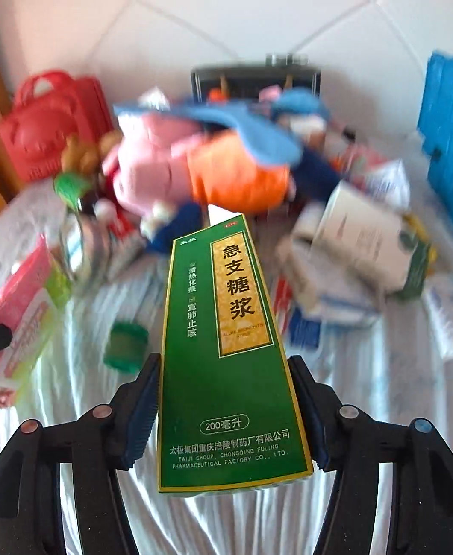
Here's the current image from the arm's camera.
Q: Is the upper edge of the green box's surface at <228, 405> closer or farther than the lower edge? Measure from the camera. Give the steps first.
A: Normal (right, down, forward): x=-0.27, y=-0.71, z=-0.65
Result: Farther.
